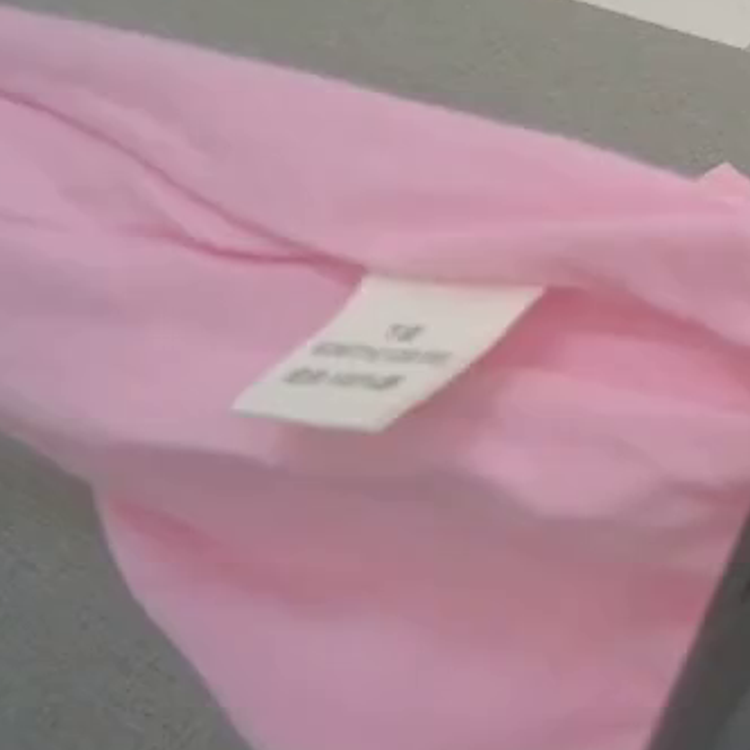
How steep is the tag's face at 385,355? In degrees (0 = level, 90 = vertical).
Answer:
12 degrees.
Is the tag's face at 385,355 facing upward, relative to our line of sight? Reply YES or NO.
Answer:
YES
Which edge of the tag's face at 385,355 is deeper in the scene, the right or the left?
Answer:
Left.
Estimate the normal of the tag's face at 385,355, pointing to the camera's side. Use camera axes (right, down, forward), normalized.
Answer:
(-0.44, -0.53, -0.72)
